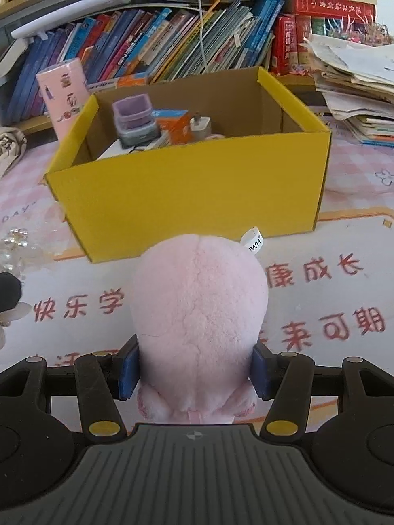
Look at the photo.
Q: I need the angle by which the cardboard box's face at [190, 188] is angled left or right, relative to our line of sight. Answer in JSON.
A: {"direction": "right", "degrees": 4}
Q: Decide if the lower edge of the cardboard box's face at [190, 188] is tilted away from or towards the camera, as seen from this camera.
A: Away.
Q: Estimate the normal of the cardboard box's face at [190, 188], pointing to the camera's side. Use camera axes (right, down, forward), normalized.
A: (0.07, 0.77, -0.64)
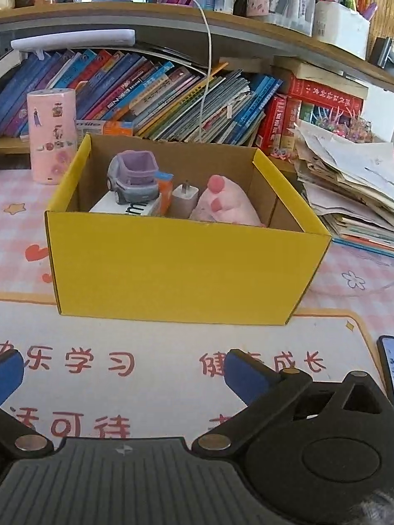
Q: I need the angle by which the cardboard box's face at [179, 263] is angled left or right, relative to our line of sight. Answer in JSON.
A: {"direction": "right", "degrees": 5}
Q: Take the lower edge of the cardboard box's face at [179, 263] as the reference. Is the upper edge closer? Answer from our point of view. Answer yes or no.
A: Yes.
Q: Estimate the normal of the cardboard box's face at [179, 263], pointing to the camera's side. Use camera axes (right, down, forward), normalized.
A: (0.10, 0.64, -0.76)
